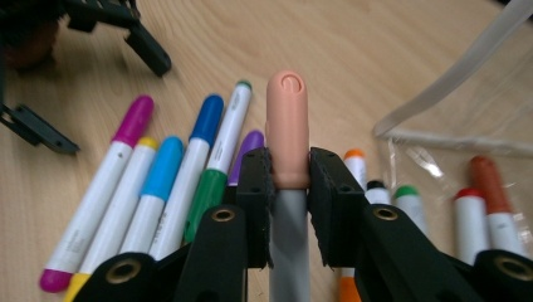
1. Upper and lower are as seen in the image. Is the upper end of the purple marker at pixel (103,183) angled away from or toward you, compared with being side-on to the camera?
away from me
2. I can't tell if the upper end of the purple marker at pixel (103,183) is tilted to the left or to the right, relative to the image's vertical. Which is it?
to the right
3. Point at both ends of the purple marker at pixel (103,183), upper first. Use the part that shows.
(147,96) and (48,291)
